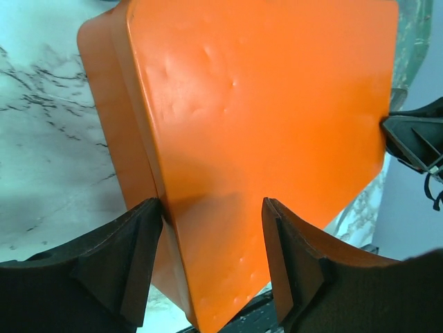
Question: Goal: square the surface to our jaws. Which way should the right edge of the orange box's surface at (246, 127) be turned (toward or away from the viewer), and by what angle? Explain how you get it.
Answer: Normal (right, down, forward): [0.68, 0.18, -0.71]
Line between the fingertips: [1.00, 0.00, -0.01]
Result: turn it toward the viewer by 44°

